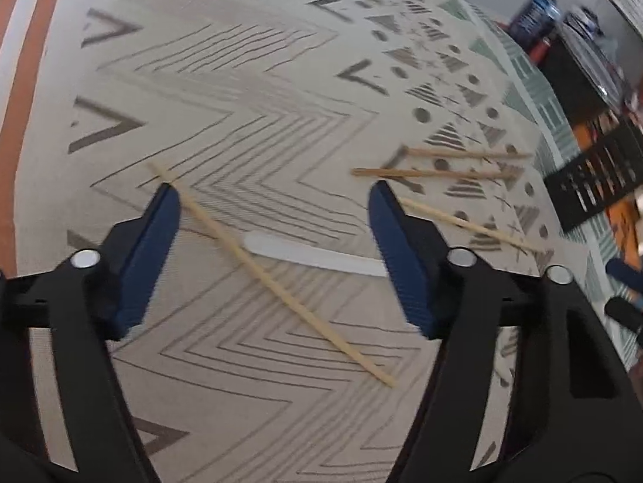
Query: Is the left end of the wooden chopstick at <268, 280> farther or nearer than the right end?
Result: Nearer
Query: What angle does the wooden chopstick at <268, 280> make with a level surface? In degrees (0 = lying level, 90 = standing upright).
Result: 2 deg
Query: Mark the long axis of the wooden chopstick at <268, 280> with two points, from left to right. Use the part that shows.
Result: <152, 159> and <396, 384>
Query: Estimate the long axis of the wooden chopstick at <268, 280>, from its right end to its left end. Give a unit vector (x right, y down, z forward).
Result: [-0.70, -0.69, -0.19]
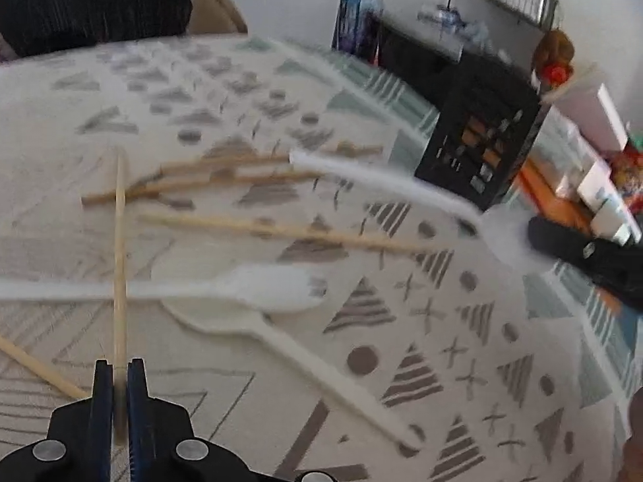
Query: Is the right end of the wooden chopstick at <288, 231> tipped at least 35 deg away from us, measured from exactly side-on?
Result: No
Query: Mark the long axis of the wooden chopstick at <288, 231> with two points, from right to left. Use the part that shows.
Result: <436, 252> and <136, 216>
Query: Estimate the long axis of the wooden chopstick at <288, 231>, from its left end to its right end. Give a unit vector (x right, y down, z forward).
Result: [0.92, 0.10, 0.39]
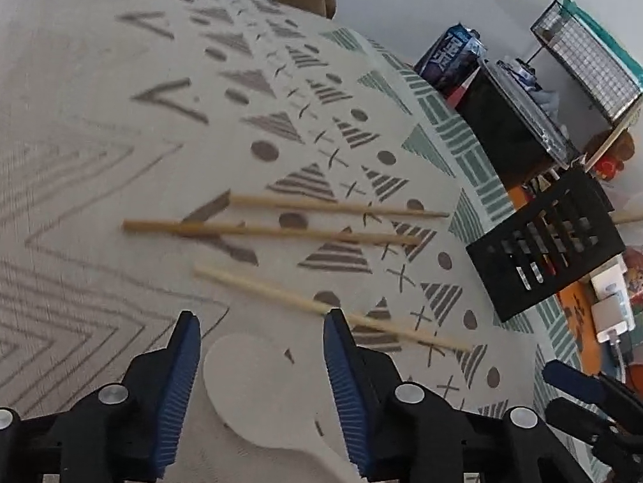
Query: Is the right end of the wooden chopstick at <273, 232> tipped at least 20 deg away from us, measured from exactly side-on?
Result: Yes
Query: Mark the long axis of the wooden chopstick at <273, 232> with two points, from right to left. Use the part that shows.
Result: <423, 240> and <122, 223>
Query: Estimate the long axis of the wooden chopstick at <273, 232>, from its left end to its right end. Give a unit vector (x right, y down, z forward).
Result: [0.76, 0.03, 0.65]
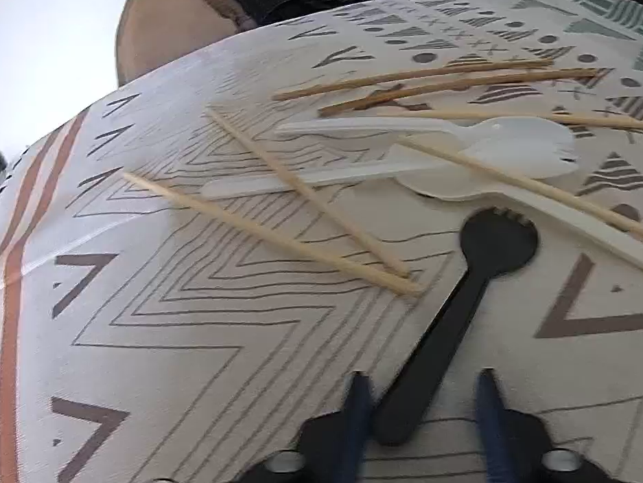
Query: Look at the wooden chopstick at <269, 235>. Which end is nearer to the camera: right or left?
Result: Right
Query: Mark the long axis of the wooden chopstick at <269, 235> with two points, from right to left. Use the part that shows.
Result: <420, 295> and <121, 174>
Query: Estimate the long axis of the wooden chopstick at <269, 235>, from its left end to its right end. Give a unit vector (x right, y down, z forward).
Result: [0.81, 0.31, -0.49]
